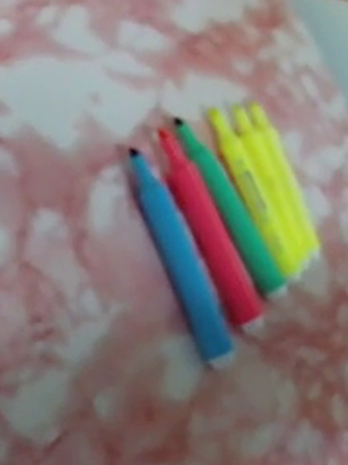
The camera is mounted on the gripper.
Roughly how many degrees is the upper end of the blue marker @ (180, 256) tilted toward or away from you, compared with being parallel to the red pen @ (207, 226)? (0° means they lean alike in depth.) 1° toward
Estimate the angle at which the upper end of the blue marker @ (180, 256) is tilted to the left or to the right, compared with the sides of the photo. 24° left
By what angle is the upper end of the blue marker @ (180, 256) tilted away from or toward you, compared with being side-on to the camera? 5° away
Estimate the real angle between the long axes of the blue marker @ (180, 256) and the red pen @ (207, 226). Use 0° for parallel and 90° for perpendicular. 1°
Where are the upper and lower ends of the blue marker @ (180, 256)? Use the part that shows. (131, 149) and (225, 363)
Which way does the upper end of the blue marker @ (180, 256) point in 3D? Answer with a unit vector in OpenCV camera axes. (-0.40, -0.91, 0.12)
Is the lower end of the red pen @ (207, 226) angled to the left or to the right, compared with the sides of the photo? right
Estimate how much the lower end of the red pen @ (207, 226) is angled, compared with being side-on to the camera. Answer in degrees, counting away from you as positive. -7
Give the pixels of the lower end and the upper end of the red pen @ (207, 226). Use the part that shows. (251, 326) and (160, 129)
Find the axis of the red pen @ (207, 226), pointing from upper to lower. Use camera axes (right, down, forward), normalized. (0.41, 0.90, -0.13)
